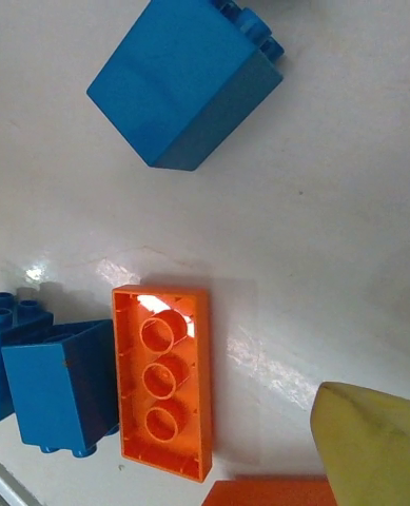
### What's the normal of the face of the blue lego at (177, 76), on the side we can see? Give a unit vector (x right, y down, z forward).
[-0.34, 0.12, -0.93]

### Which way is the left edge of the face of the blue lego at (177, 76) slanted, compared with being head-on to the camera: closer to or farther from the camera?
farther from the camera

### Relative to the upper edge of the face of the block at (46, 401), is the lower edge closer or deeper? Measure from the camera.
deeper

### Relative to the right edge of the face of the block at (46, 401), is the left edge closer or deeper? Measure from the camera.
deeper

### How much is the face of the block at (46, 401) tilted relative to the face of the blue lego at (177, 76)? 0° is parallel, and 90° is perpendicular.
2 degrees

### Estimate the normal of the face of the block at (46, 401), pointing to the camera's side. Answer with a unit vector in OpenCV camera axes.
[-0.31, 0.13, -0.94]

